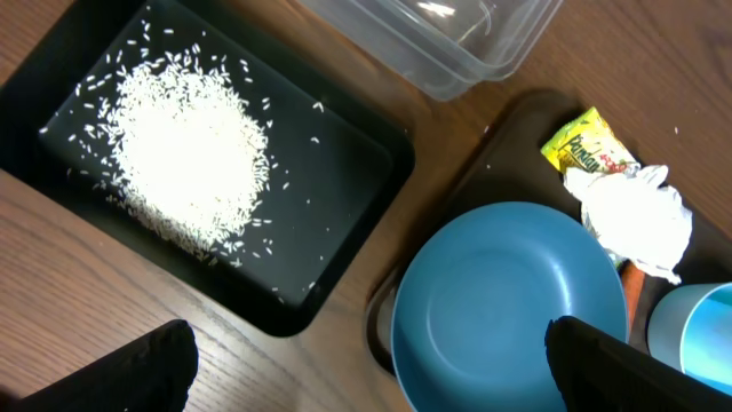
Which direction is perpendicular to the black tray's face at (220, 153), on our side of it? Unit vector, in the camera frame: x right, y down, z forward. (0.14, -0.03, -0.99)
